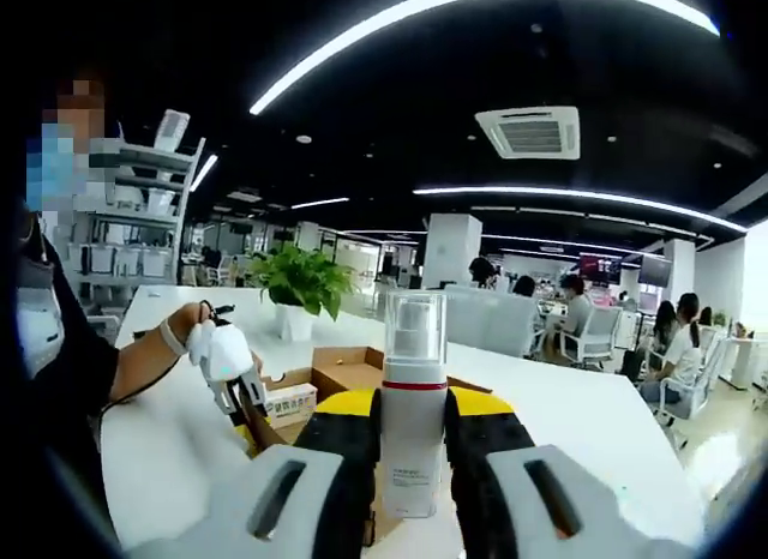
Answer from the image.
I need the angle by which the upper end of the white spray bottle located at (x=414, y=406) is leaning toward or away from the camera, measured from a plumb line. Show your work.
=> Ends: upper (x=415, y=290); lower (x=410, y=517)
Axis, lower to upper (right, down, forward): x=0.03, y=-0.99, z=0.15
Up: x=0.12, y=-0.99, z=-0.06
Result: 11° away
